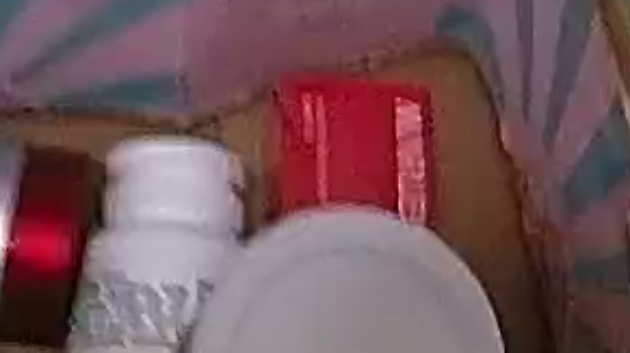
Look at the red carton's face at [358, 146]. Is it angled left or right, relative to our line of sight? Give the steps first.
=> Normal (right, down, forward): [0.15, -0.32, -0.93]
Result: Right.
